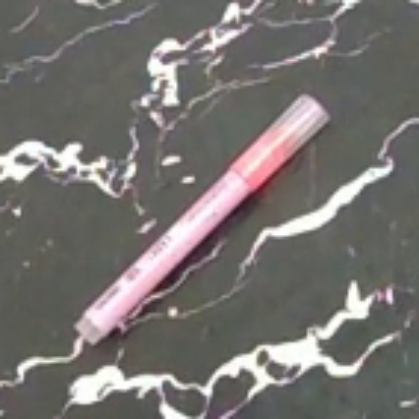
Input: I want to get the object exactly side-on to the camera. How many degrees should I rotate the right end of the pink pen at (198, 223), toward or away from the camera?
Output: turn it toward the camera by 5°
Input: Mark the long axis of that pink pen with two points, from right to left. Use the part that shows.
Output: (317, 105) and (81, 338)
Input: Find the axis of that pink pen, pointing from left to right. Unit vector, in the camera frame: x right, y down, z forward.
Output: (0.70, -0.71, 0.11)
